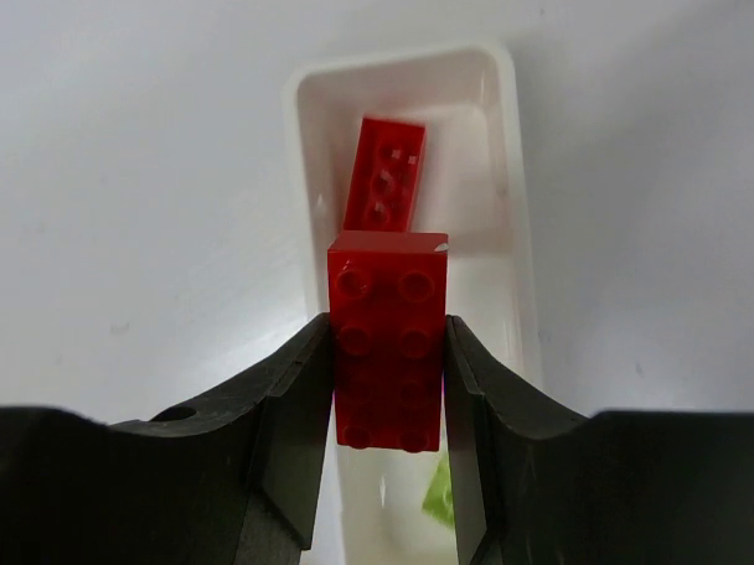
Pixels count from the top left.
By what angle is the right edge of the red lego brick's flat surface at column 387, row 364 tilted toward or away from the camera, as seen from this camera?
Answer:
7° toward
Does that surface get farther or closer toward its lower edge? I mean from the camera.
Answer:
Farther
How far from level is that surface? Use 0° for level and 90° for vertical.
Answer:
14°
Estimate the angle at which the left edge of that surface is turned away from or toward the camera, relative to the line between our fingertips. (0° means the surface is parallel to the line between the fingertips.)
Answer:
3° away
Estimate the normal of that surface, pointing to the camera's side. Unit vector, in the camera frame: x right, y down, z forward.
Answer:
[-0.12, 0.33, -0.94]
